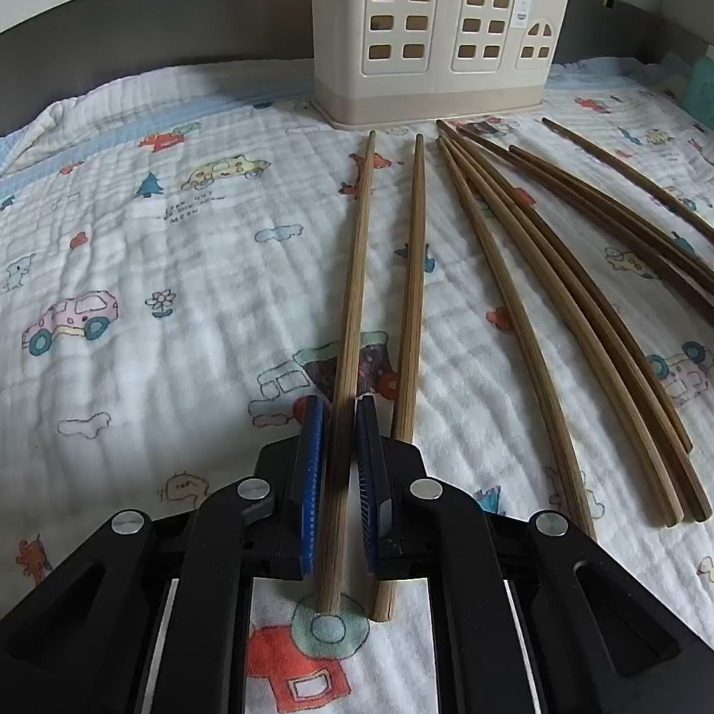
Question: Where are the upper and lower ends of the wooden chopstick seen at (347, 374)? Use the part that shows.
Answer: (368, 131) and (322, 613)

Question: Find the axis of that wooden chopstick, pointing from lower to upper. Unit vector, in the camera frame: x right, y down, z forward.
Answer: x=0.07, y=-0.86, z=0.51

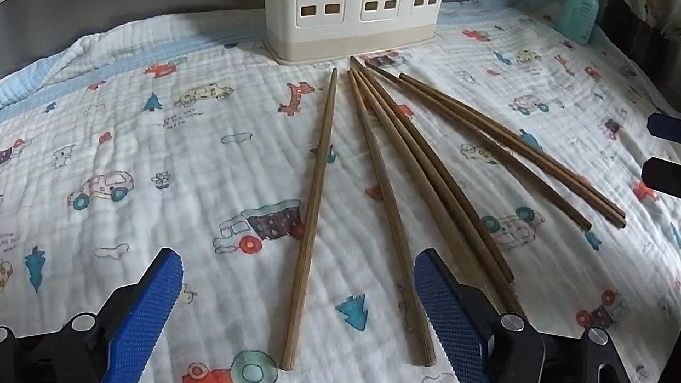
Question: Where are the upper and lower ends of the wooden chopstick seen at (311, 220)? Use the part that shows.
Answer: (335, 68) and (284, 370)

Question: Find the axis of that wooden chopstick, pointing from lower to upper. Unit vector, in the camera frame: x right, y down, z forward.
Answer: x=0.08, y=-0.78, z=0.62

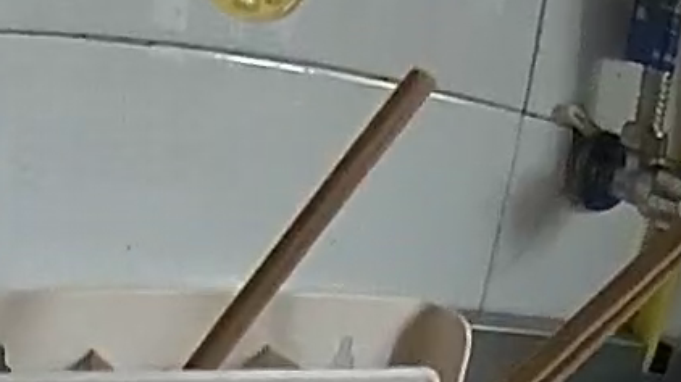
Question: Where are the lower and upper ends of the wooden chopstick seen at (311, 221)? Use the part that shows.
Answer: (196, 375) and (427, 72)

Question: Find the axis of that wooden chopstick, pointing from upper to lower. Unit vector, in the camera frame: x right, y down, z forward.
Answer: x=-0.60, y=0.80, z=-0.02

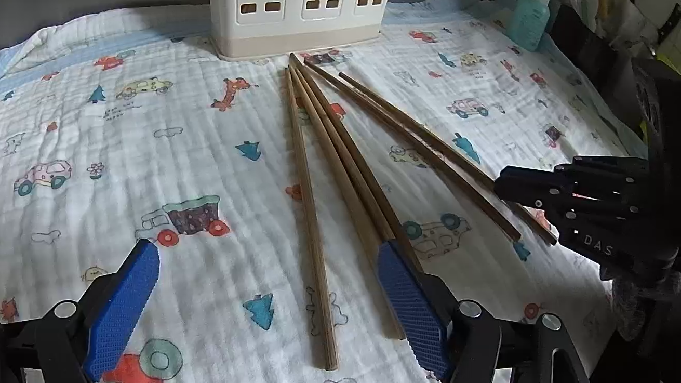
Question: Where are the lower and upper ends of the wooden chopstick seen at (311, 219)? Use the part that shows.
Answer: (332, 370) and (285, 68)

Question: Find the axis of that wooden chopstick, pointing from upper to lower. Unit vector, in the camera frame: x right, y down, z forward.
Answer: x=0.20, y=0.82, z=-0.54

